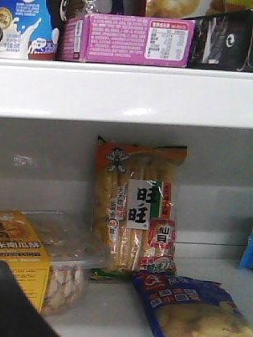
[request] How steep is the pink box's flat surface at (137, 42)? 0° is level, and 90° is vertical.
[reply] 89 degrees.
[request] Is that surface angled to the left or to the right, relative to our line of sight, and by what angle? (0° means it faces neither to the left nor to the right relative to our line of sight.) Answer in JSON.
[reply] {"direction": "right", "degrees": 24}
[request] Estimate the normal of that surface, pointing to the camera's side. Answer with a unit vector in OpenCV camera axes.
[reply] x=0.38, y=0.26, z=-0.89
